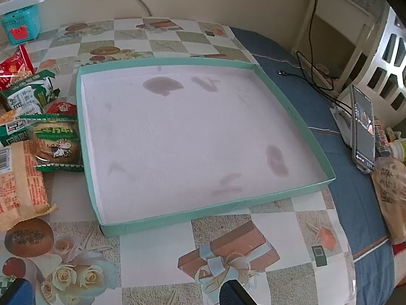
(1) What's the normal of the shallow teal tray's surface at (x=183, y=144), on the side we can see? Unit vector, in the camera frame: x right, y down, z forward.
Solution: x=0.27, y=-0.60, z=-0.75
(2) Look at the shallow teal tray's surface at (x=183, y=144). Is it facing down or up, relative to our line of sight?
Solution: Up
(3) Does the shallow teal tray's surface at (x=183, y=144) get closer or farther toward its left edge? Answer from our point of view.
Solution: Closer
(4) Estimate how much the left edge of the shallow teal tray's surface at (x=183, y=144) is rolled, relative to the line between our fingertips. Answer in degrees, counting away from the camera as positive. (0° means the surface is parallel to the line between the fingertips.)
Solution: 2
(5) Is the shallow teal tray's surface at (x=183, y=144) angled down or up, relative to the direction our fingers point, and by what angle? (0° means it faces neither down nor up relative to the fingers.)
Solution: 37 degrees up
